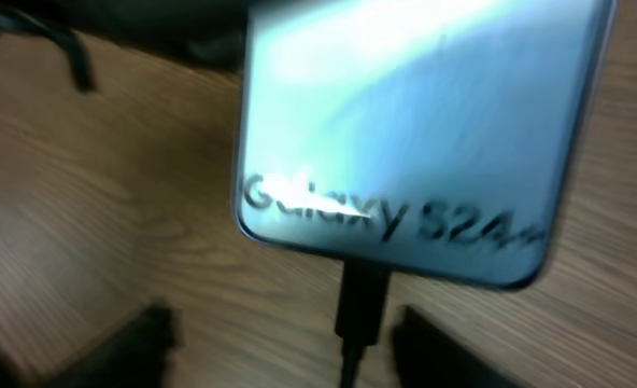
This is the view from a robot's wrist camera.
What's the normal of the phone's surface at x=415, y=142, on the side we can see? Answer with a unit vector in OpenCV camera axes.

x=-0.25, y=0.17, z=-0.95

